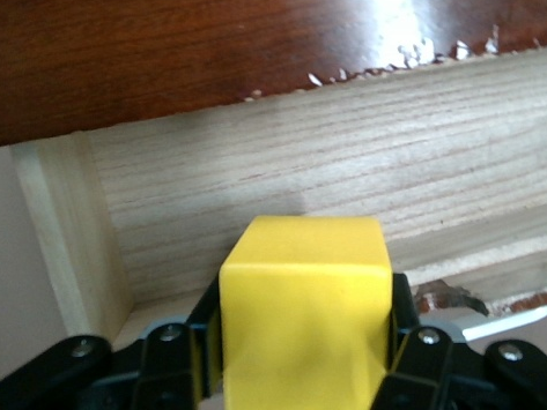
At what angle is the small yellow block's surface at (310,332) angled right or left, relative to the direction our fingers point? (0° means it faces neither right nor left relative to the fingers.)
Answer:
0°
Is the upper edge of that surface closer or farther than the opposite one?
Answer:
Closer
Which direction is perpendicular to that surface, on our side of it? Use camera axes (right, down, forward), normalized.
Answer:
[-0.14, 0.23, -0.96]
